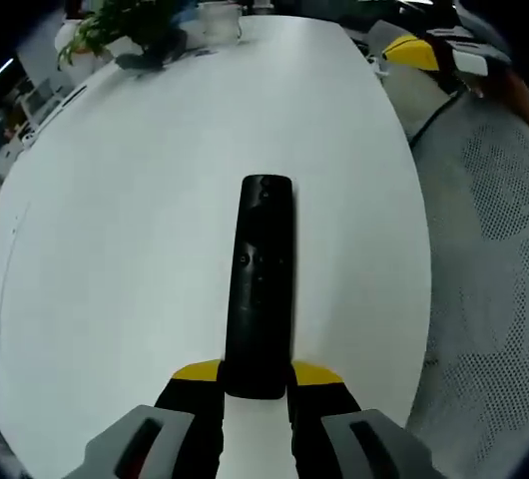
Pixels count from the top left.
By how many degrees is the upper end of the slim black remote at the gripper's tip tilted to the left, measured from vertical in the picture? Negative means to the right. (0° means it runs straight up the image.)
-4
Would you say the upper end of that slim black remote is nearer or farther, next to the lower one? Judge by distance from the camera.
Farther.
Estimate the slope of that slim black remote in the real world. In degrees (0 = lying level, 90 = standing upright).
1°.
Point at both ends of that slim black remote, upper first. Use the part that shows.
<269, 174> and <254, 399>
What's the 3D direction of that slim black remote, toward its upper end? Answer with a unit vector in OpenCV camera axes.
(0.06, -0.93, 0.35)
